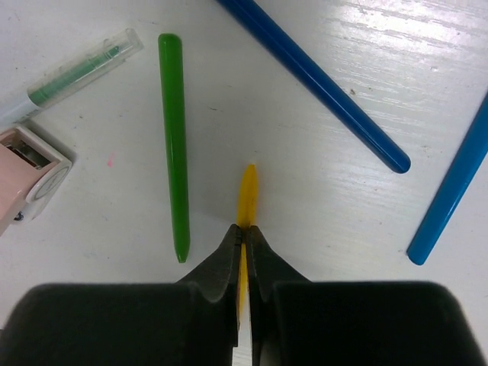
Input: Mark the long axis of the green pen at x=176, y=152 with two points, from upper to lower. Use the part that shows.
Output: x=169, y=34 and x=183, y=262
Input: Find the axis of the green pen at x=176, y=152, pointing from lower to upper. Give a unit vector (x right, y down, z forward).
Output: x=0.06, y=-0.87, z=-0.48
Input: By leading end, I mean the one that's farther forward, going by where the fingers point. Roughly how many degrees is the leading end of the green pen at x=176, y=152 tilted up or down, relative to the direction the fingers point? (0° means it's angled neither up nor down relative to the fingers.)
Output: up by 71°
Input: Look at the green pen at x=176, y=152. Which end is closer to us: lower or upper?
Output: the upper end
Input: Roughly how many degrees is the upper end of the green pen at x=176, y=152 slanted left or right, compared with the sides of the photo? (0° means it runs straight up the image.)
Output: left by 3°
